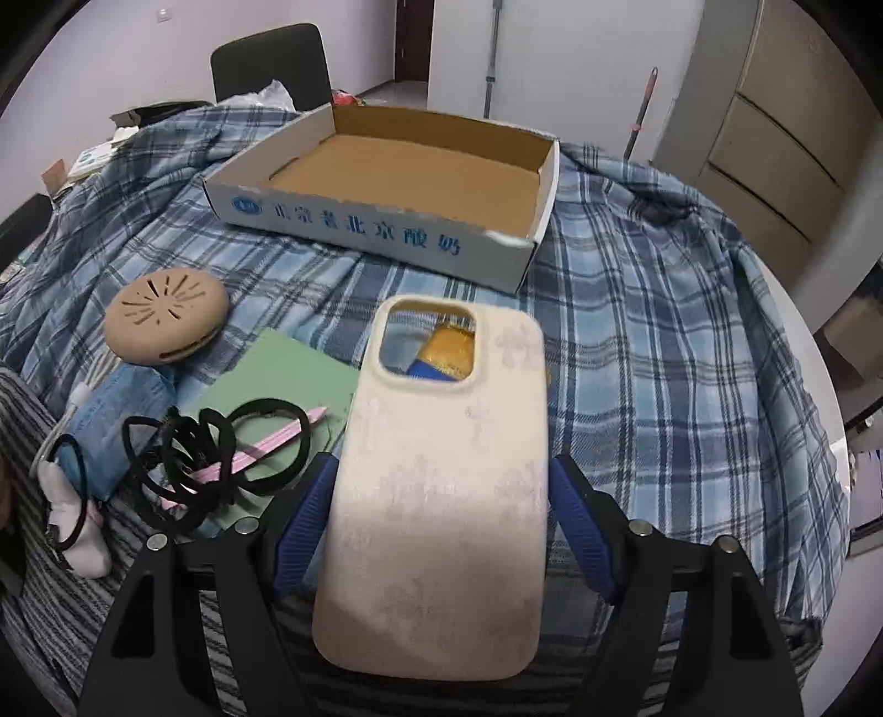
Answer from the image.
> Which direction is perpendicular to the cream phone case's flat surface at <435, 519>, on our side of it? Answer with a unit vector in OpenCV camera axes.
x=0.03, y=-0.63, z=-0.78
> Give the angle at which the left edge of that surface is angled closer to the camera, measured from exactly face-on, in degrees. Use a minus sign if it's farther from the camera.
1
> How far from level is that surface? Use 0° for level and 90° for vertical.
8°
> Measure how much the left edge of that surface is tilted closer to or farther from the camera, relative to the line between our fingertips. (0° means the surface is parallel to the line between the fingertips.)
closer to the camera by 1°
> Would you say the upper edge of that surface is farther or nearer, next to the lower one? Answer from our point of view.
farther
